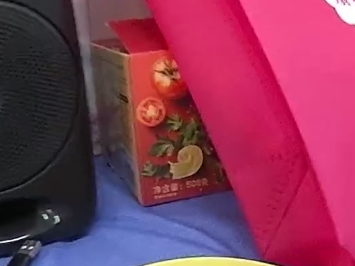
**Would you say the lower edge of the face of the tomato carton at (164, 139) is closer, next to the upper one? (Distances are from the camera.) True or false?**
false

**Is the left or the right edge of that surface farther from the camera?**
the right edge

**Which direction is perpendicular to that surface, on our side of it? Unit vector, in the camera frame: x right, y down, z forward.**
x=0.29, y=0.27, z=-0.92

